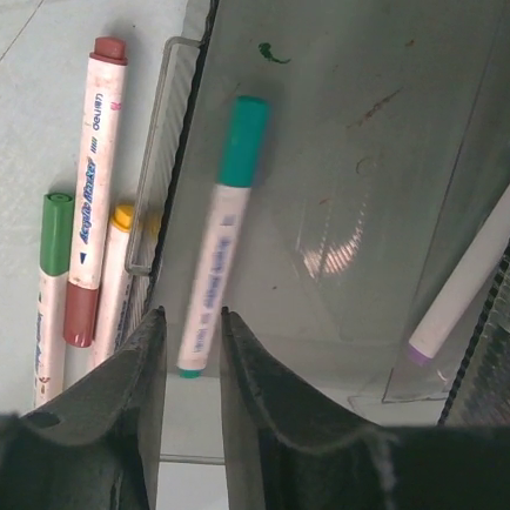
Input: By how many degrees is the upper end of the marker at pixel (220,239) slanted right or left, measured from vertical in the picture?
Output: right by 13 degrees
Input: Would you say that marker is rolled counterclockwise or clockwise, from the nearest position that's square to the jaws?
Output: clockwise
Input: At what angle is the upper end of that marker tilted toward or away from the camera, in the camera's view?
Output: toward by 26 degrees
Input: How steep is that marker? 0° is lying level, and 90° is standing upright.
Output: 1 degree
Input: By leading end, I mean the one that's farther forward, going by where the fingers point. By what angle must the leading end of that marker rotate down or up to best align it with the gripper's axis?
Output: turn it down by 66 degrees
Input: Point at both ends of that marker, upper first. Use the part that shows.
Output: (252,97) and (188,378)
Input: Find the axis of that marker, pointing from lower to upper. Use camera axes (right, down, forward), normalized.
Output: x=0.23, y=-0.88, z=-0.42
